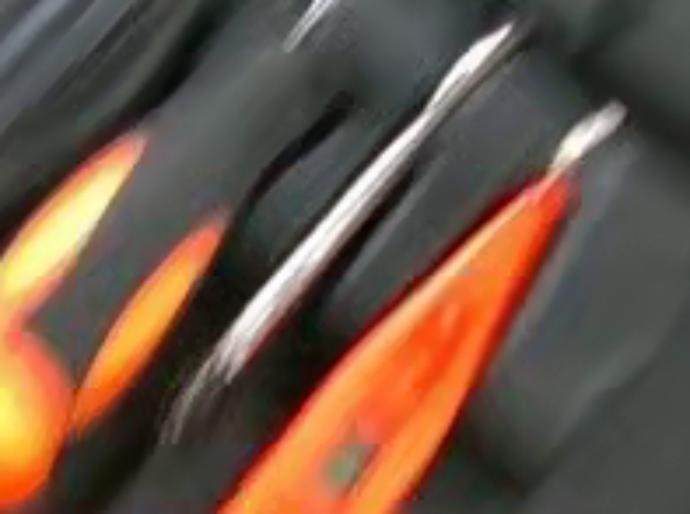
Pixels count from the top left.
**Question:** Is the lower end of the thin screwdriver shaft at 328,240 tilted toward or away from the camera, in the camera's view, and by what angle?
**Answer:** Toward the camera by 40 deg.

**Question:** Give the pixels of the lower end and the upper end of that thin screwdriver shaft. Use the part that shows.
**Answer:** 163,433 and 514,21

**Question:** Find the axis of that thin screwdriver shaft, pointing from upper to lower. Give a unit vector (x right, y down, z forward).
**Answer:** x=-0.50, y=0.60, z=-0.63

